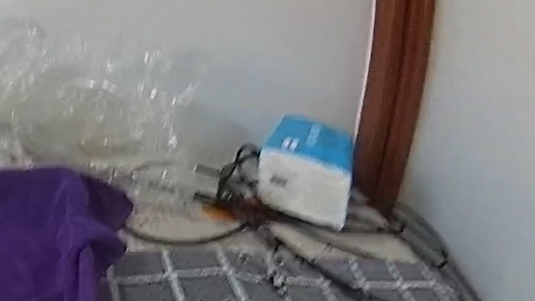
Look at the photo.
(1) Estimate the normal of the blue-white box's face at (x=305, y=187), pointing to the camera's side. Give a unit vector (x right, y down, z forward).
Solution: x=-0.17, y=0.22, z=-0.96
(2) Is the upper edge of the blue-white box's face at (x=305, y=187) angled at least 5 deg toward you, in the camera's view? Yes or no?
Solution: Yes
